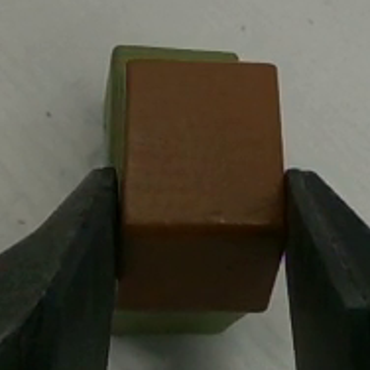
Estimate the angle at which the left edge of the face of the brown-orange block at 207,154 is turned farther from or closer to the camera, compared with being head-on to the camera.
8 degrees closer
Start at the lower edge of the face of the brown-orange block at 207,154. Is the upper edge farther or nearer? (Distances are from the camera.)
farther
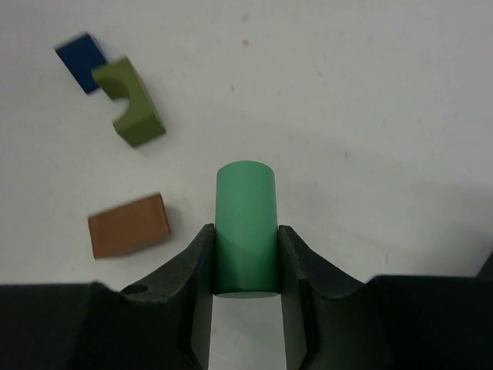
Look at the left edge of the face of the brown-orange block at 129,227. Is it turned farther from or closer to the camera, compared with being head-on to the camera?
farther
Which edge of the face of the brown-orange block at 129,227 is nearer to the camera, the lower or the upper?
lower
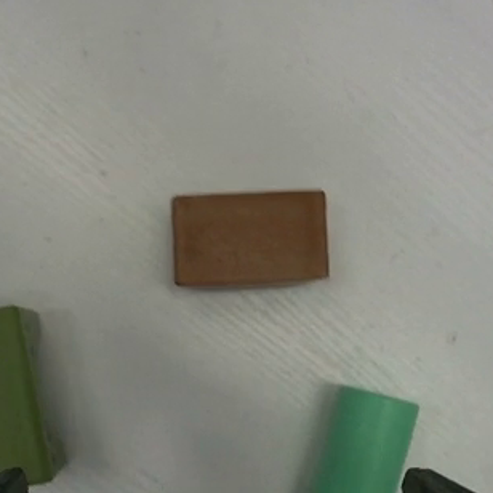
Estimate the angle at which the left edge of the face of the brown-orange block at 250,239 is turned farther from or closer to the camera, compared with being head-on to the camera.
3 degrees closer
